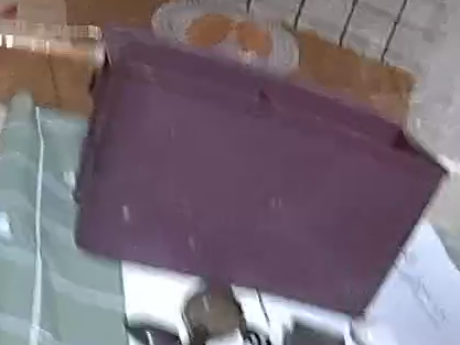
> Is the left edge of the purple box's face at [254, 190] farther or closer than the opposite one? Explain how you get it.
Normal (right, down, forward): [0.19, 0.44, -0.88]
Result: Closer.
